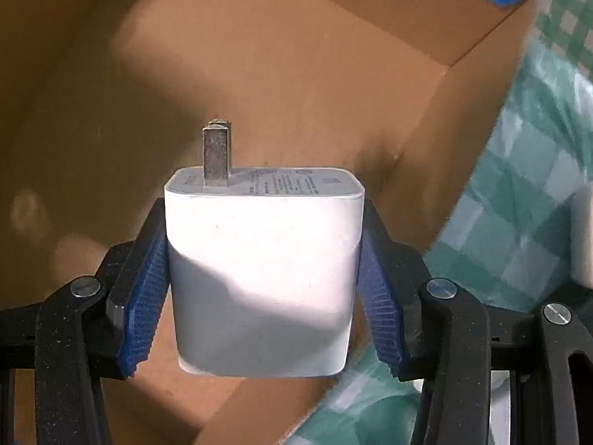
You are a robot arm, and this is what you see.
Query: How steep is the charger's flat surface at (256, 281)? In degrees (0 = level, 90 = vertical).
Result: 14°
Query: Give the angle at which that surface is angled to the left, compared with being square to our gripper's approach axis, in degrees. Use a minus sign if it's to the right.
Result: 0
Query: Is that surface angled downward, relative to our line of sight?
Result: Yes
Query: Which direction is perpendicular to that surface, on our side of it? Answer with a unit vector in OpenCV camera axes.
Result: [0.08, 0.31, -0.95]
